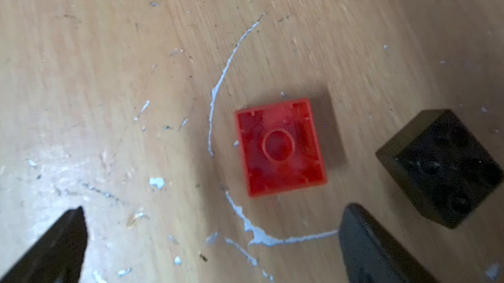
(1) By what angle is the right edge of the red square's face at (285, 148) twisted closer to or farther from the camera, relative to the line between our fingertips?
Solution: 4° closer to the camera
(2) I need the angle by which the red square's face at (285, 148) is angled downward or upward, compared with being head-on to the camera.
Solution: 4° downward
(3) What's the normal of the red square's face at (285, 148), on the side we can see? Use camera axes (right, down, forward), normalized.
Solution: (0.06, 0.06, -1.00)
